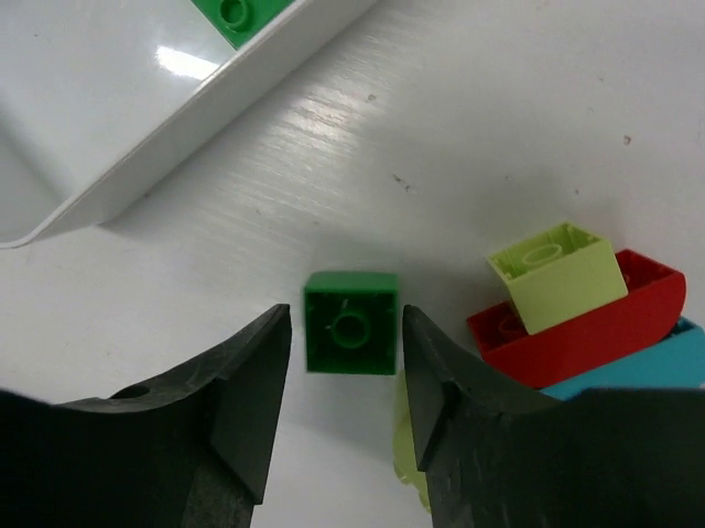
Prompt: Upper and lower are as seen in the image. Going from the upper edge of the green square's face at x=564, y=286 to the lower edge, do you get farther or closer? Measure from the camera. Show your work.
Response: Normal (right, down, forward): x=-0.08, y=0.25, z=-0.96
Result: farther

